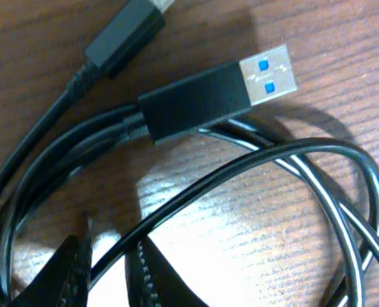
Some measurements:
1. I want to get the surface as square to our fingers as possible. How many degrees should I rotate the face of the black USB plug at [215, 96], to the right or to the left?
Turn it to the right by 3 degrees.
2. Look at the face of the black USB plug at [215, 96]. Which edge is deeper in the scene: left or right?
The right edge.
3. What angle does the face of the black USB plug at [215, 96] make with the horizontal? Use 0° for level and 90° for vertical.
7 degrees.
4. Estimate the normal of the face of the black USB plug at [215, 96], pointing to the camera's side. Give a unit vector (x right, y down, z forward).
(0.22, 0.21, -0.95)
